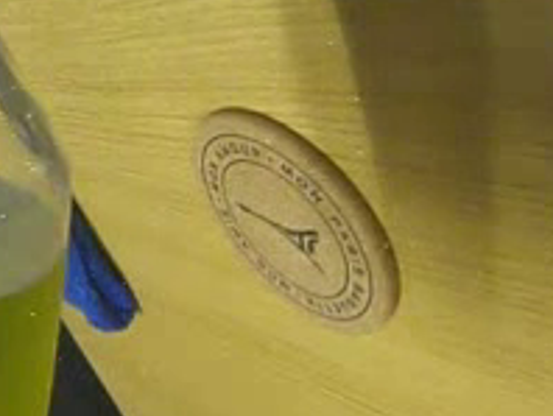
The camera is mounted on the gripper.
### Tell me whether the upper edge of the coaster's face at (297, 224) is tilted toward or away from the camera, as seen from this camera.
toward

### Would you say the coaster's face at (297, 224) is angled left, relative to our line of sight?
yes

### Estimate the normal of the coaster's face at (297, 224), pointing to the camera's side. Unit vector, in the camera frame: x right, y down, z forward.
(-0.64, 0.62, -0.46)

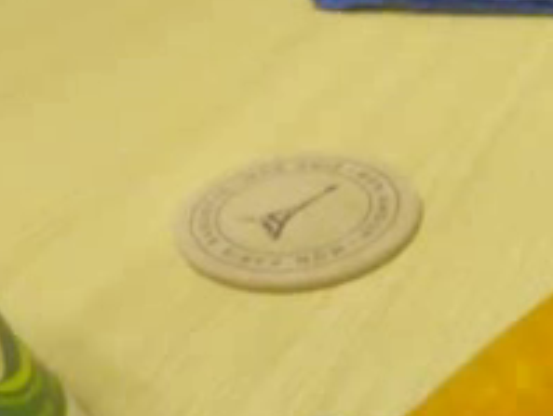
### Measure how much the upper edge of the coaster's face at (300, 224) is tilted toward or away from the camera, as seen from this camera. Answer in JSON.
{"direction": "away", "degrees": 56}

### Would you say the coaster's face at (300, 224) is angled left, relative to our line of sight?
yes

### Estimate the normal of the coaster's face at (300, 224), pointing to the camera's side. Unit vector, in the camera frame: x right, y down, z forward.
(-0.25, -0.82, -0.52)

